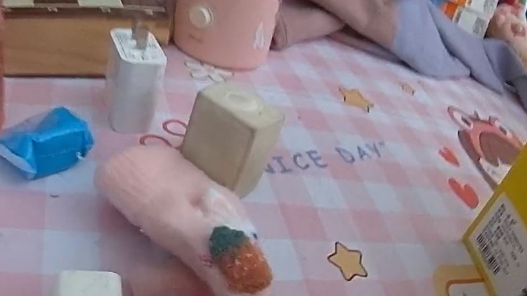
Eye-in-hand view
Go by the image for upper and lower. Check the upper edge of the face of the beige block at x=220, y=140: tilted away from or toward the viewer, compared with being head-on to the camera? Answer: Toward.
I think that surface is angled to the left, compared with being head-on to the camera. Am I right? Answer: Yes.
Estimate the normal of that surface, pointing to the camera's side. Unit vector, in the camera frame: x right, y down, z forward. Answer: [-0.49, 0.23, -0.84]
